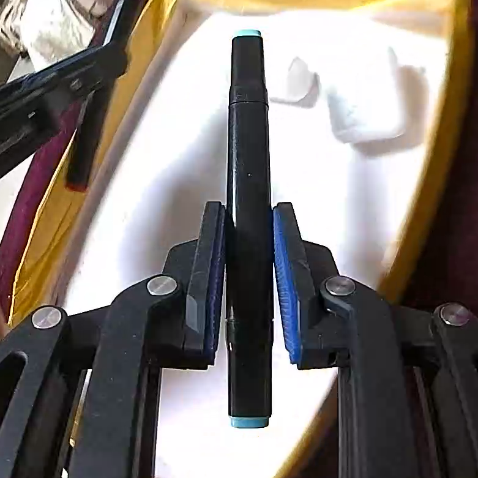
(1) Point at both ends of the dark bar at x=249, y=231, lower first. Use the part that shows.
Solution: x=249, y=427 and x=249, y=30
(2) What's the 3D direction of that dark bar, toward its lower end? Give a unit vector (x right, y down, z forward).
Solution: (-0.01, 0.97, -0.26)
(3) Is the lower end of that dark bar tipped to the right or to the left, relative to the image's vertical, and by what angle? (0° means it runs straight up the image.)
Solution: 0 deg
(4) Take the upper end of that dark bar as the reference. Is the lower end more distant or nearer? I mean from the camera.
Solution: nearer
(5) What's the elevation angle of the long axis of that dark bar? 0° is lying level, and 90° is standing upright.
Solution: 5 deg
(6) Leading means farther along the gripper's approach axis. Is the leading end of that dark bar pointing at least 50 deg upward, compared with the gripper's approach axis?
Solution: no
